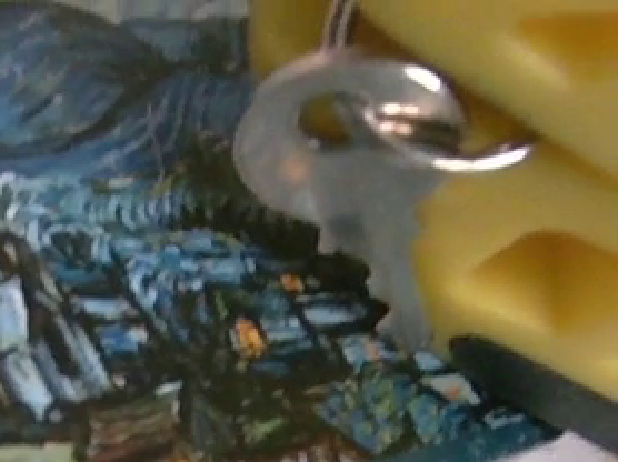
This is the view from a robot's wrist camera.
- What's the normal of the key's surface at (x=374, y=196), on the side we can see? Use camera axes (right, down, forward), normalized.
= (-0.19, 0.76, -0.62)
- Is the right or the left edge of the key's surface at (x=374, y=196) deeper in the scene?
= the left edge
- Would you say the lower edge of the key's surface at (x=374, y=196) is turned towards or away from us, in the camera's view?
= away from us
